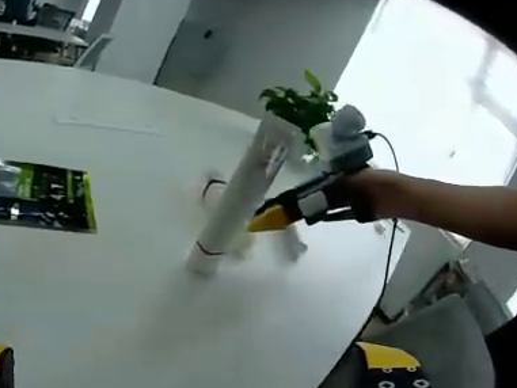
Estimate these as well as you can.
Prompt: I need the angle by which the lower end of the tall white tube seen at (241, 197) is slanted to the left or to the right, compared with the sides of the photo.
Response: 31 degrees to the left

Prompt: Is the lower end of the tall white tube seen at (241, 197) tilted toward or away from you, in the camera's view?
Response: Away from me

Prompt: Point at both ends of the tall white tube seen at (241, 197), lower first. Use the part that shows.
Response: (195, 272) and (285, 120)

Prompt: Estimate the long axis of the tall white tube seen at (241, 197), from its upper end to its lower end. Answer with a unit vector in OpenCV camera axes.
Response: x=-0.50, y=0.81, z=0.30

